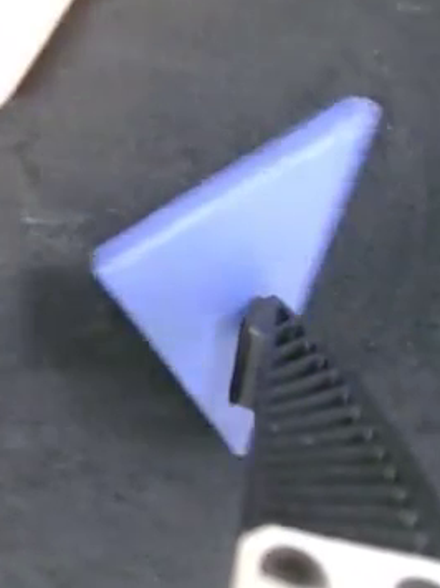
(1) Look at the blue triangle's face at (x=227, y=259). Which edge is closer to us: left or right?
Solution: left
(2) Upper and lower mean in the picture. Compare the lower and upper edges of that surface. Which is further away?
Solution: lower
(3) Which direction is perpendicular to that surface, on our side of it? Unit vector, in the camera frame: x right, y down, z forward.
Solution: [0.23, 0.50, -0.84]
